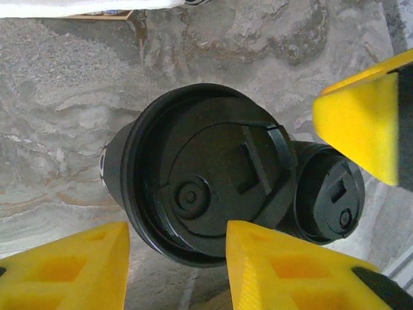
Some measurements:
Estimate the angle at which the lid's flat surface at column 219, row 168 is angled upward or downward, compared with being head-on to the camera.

down by 5°

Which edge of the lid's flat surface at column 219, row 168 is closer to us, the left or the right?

left

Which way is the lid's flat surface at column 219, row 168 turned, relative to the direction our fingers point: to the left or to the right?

right

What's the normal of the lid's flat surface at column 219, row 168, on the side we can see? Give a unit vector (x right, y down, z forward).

[0.52, 0.03, -0.85]

